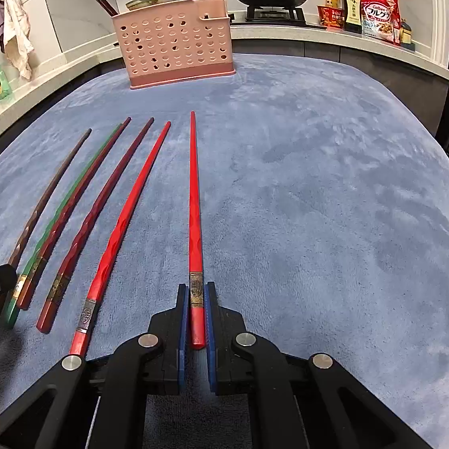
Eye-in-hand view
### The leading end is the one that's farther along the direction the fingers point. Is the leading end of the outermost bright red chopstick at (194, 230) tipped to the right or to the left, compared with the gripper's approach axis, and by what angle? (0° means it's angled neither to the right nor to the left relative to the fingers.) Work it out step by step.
Ends: upper (193, 111); lower (197, 349)
Axis, lower to upper (right, down, forward): (-0.09, -0.75, 0.65)
Fingers: (-0.11, -0.23, 0.97)
Result: To the left by 2°

